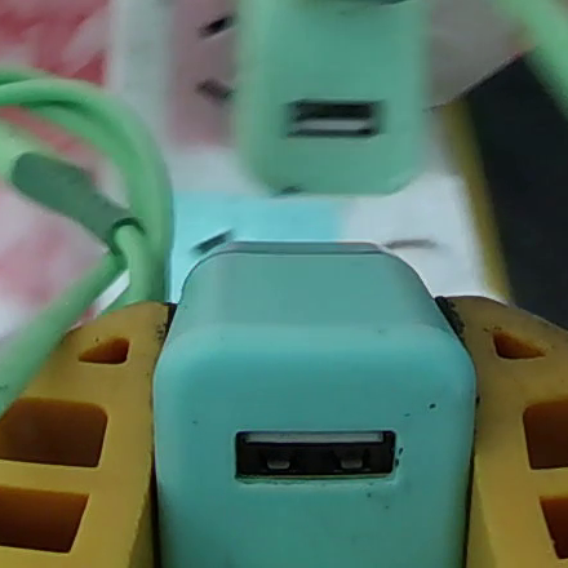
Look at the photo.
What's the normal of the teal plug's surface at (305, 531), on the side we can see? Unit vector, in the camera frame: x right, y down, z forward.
x=0.04, y=0.20, z=-0.98
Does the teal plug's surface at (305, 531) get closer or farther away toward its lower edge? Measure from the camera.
farther away
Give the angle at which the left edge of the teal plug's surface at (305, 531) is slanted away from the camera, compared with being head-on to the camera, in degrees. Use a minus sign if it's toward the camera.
-4
